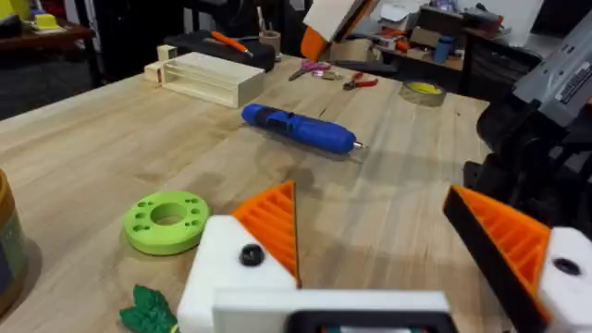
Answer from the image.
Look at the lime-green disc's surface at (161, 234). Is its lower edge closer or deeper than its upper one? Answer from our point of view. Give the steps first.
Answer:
Normal (right, down, forward): (0.11, -0.83, -0.55)
Result: closer
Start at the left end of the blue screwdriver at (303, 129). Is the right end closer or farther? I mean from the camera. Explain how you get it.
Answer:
Ends: right (363, 149); left (243, 109)
Axis, left to right (right, down, forward): (0.88, 0.33, -0.34)
Result: closer
